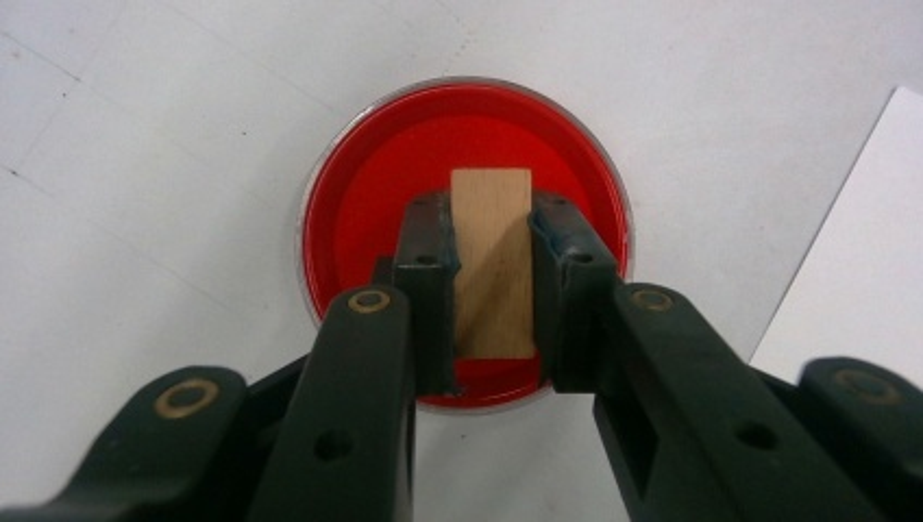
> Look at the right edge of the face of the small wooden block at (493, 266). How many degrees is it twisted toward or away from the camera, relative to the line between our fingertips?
3 degrees toward the camera
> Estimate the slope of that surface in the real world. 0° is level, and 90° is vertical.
9 degrees
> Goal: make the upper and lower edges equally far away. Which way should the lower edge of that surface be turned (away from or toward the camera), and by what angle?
turn it 9 degrees toward the camera
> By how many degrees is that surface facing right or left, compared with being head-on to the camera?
0 degrees
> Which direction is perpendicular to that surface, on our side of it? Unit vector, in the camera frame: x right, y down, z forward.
x=-0.06, y=0.14, z=-0.99
